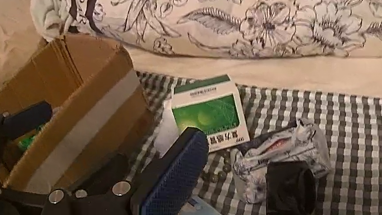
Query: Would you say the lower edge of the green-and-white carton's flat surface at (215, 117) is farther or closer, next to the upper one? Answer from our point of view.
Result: farther
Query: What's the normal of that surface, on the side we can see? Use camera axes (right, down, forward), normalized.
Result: [0.07, 0.41, -0.91]
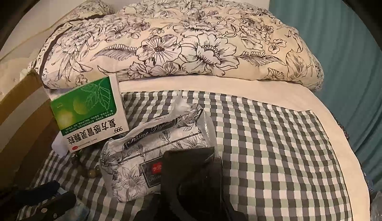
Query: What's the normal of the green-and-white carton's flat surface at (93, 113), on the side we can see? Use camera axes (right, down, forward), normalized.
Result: [0.44, 0.29, -0.85]
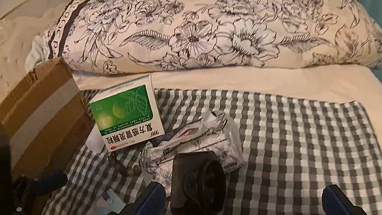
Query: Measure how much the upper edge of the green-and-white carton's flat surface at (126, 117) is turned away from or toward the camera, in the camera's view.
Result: toward by 22°
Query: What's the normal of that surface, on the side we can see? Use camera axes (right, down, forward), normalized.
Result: [0.22, 0.33, -0.92]
